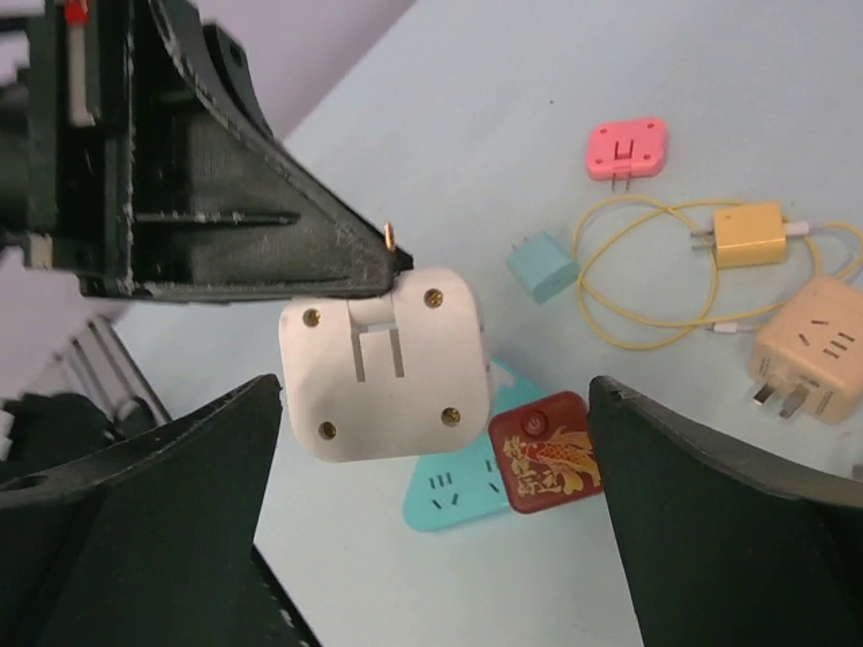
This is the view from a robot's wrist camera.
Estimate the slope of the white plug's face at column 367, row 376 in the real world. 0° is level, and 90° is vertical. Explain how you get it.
Normal (right, down, forward): [-0.19, 0.03, -0.98]
Up: [-0.41, -0.47, -0.79]
Result: 33°
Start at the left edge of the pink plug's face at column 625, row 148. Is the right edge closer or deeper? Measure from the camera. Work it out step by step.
Normal (right, down, forward): [-0.42, -0.44, -0.80]
Result: Closer
